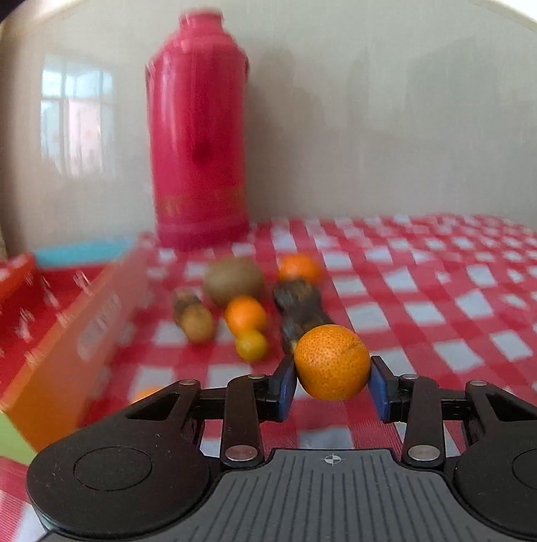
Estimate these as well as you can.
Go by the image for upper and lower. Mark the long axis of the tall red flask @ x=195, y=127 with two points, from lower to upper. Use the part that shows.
x=205, y=247 and x=199, y=10
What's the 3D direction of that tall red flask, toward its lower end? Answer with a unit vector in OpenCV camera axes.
(0.06, 0.89, 0.45)
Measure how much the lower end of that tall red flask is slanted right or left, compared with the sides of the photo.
right by 1 deg
